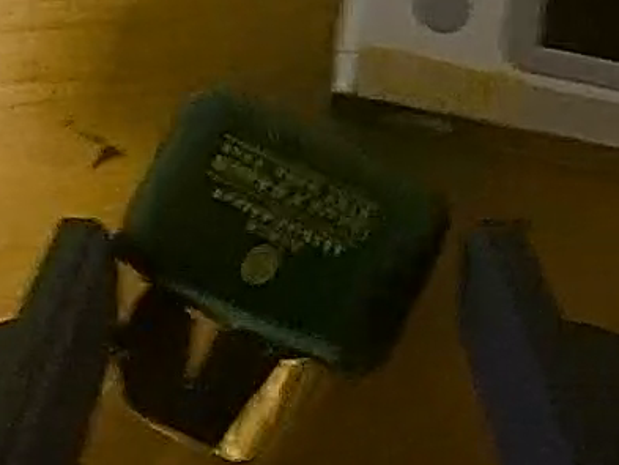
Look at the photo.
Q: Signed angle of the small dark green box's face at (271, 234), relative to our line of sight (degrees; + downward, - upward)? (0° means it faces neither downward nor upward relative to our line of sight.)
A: -2
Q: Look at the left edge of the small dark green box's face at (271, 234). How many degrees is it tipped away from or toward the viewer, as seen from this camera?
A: 2° toward the viewer.
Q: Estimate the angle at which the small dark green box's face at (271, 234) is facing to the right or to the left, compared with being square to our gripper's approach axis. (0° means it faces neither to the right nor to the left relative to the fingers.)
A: 2° to the right.
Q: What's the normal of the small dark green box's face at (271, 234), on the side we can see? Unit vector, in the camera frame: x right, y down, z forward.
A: (0.08, -0.05, -1.00)
